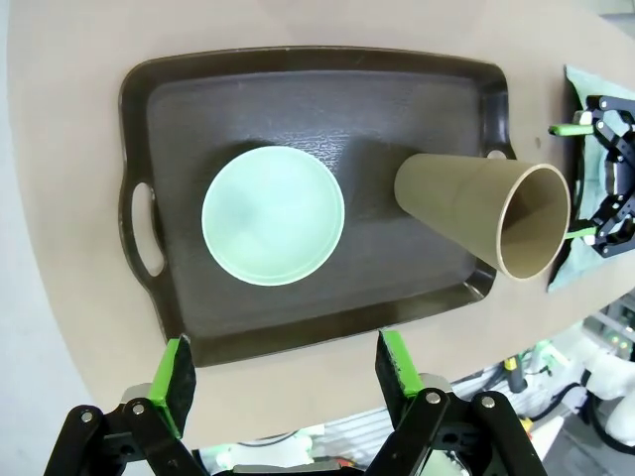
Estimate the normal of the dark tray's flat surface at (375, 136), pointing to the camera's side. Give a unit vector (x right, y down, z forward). x=0.29, y=0.29, z=-0.91
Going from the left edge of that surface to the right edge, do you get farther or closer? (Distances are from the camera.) farther
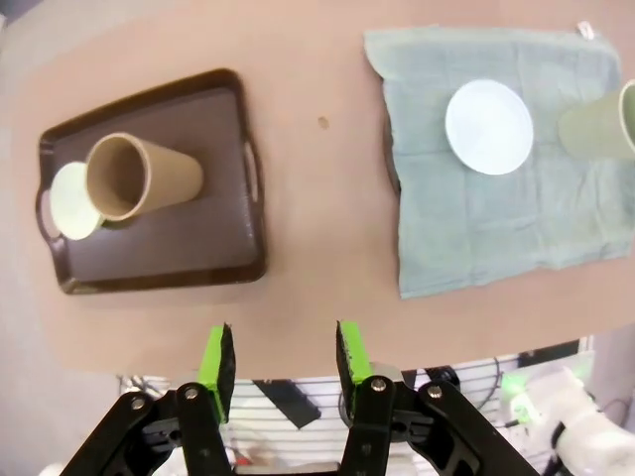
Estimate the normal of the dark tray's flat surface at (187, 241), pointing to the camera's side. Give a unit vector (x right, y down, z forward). x=-0.10, y=0.14, z=-0.99
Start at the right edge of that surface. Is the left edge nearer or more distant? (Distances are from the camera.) more distant
